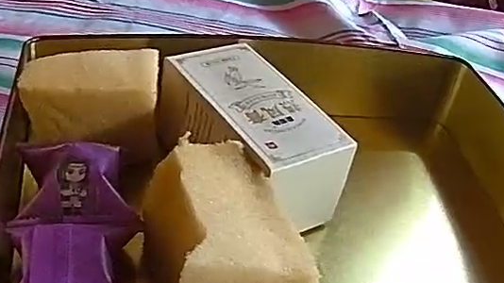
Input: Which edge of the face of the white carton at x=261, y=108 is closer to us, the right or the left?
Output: the left edge
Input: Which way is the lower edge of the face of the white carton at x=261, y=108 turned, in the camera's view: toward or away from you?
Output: toward me
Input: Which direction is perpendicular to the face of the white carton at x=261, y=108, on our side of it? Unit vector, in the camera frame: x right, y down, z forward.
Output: [0.17, -0.77, -0.61]
